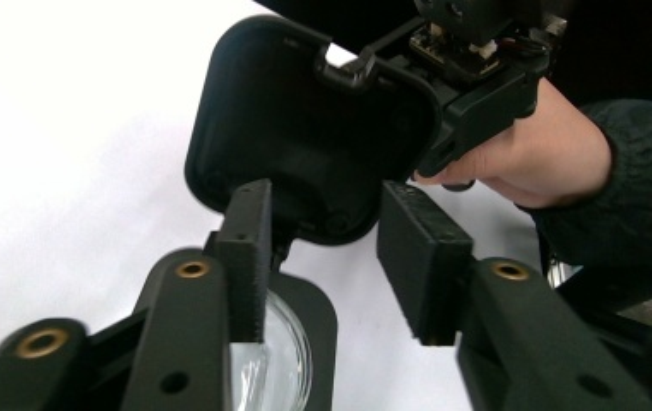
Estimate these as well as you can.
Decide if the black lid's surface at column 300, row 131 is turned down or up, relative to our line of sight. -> Down
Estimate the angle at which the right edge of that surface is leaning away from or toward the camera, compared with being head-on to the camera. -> 4° toward
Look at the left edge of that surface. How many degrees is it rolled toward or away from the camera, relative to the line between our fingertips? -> 5° away
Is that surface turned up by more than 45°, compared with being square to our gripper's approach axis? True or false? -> False
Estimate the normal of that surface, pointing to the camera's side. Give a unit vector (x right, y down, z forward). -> (-0.01, 0.61, -0.79)
